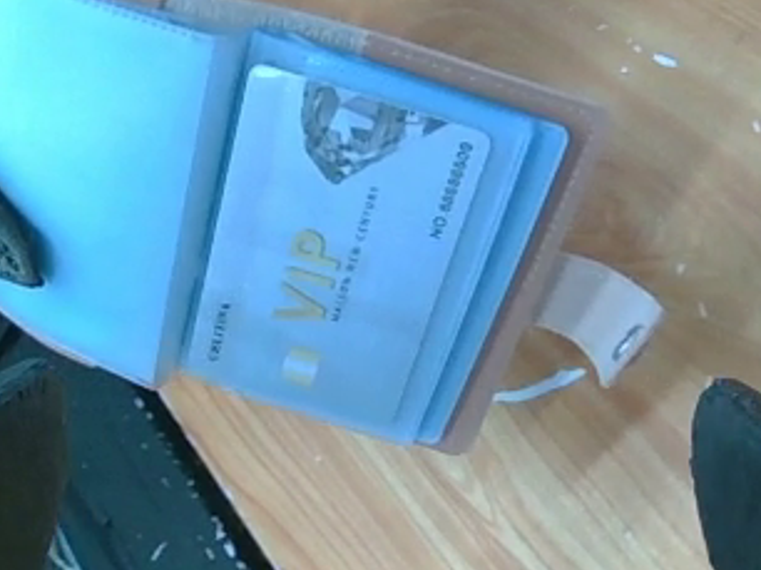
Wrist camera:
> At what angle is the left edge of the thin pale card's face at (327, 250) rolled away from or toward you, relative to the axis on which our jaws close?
7° away.
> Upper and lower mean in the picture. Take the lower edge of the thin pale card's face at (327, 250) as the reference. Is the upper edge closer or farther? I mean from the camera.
Closer.
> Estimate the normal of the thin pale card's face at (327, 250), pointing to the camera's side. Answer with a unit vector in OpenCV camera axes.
x=-0.16, y=0.50, z=-0.85
